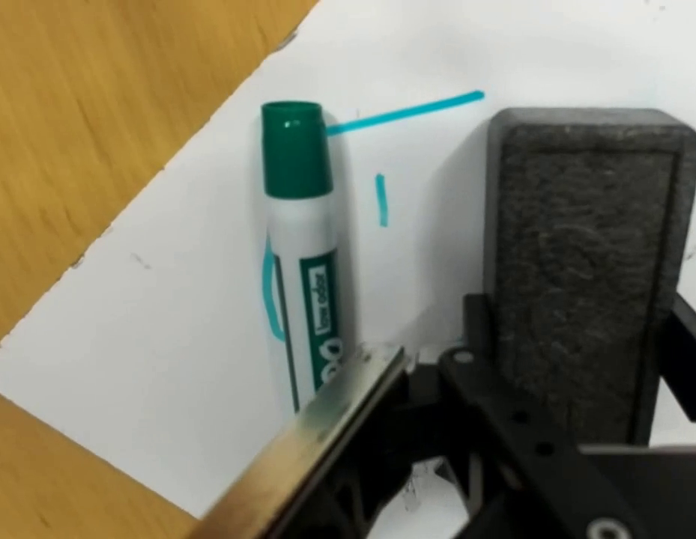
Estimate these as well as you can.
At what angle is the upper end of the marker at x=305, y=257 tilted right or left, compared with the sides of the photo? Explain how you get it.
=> Ends: upper x=293, y=101; lower x=316, y=409
Result: 4 deg left
